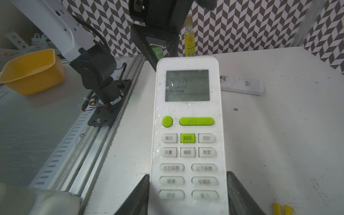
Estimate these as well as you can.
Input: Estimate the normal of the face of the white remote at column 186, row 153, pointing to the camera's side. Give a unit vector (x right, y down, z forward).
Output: x=-0.12, y=-0.30, z=-0.94
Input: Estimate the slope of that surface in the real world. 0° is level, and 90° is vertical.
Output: 28°.
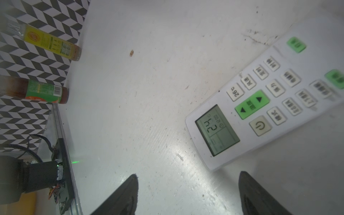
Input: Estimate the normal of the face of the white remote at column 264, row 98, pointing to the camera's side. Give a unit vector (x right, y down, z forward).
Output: x=-0.60, y=-0.17, z=-0.78
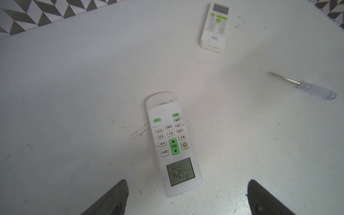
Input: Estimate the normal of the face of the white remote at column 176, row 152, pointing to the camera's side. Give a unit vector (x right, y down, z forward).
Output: x=0.00, y=-0.41, z=-0.91
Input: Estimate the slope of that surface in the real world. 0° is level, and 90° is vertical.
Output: 0°.
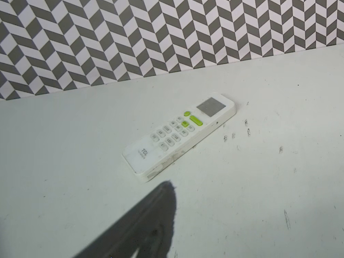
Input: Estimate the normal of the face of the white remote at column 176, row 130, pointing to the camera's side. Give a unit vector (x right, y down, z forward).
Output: x=-0.32, y=-0.71, z=-0.62
